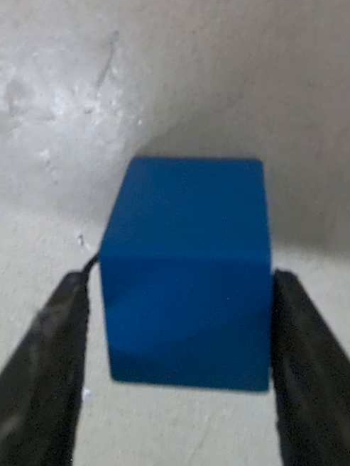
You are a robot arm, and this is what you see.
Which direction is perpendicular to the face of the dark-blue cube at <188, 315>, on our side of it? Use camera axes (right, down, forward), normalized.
(-0.11, 0.58, -0.81)
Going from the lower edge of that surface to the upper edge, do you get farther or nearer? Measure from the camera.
nearer
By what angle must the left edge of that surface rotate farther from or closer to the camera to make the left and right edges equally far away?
turn it closer to the camera by 7 deg
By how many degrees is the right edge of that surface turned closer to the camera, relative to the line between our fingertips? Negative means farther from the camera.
6
